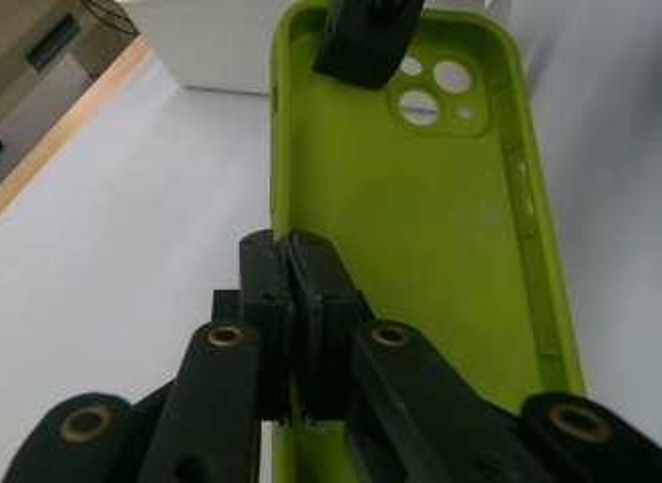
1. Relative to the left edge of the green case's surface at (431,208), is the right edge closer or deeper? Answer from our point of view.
Deeper.
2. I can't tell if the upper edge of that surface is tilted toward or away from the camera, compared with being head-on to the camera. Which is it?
Away.
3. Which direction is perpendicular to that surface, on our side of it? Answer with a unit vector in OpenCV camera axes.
[0.25, -0.28, -0.93]
